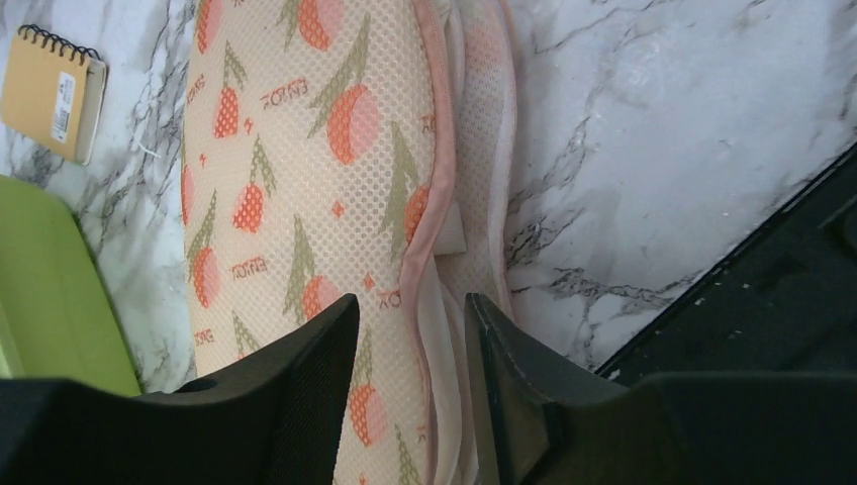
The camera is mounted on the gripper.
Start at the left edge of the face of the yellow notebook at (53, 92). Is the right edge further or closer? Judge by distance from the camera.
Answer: Closer
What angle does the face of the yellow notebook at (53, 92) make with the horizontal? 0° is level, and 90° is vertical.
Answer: 3°
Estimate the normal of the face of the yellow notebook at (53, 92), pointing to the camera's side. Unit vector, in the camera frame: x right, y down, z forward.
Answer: (-0.40, 0.06, -0.92)
